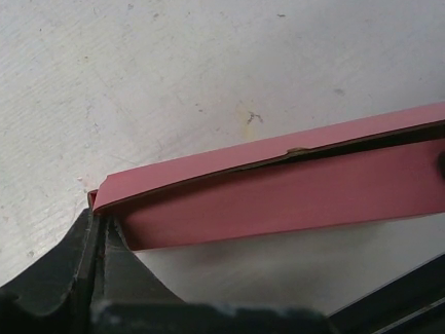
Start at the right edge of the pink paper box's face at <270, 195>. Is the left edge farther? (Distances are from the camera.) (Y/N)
N
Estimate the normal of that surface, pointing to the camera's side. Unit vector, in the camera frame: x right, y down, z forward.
[0.08, 0.02, -1.00]
